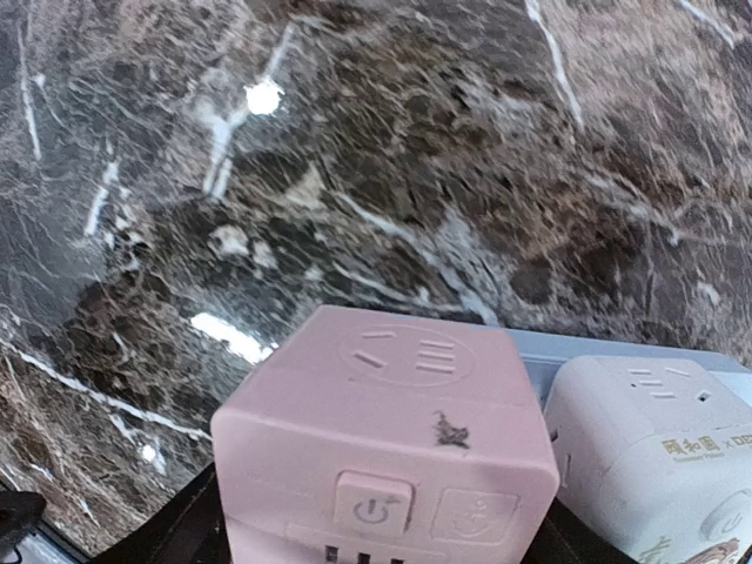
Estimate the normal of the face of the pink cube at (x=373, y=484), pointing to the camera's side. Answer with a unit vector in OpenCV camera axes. (-0.14, 0.19, -0.97)
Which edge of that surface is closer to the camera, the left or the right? right
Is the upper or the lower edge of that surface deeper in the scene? lower
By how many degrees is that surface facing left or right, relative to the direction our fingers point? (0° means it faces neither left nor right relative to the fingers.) left by 10 degrees
